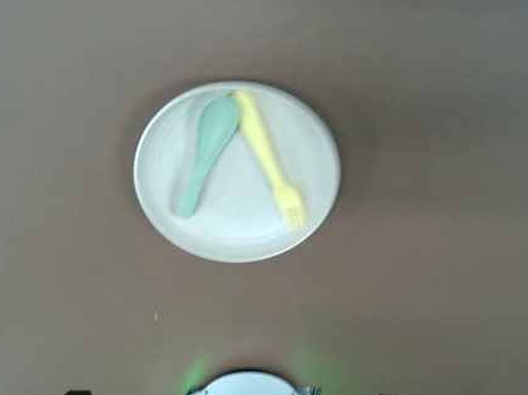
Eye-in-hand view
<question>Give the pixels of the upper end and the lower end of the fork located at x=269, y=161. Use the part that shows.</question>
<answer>x=237, y=91 and x=301, y=228</answer>
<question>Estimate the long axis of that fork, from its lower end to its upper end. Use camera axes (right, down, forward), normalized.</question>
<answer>[-0.39, -0.78, -0.48]</answer>
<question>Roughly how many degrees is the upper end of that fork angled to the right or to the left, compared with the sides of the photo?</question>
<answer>Left by 25 deg.</answer>
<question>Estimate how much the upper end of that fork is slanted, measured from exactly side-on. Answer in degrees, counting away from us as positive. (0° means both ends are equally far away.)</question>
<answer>-26</answer>
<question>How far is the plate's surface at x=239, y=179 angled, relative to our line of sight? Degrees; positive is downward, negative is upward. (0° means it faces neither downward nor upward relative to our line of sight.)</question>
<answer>29</answer>
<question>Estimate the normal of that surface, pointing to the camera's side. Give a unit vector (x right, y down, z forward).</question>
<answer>[0.02, 0.52, -0.85]</answer>
